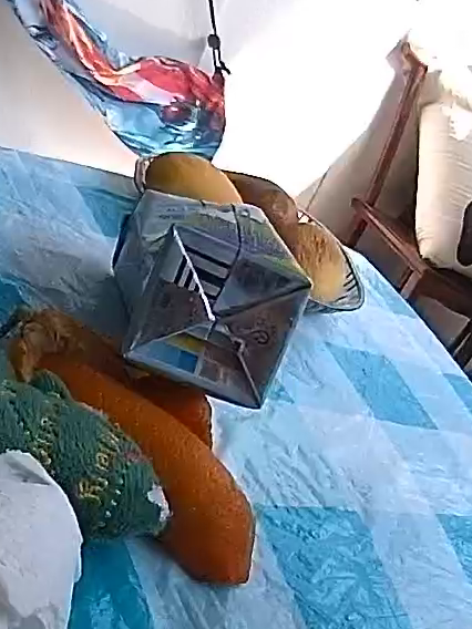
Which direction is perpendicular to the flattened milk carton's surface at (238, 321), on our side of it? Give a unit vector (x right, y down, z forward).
[0.21, 0.20, -0.96]

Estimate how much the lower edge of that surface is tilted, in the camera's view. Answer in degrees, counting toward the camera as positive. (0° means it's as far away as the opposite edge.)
-13

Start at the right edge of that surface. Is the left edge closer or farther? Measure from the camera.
Closer

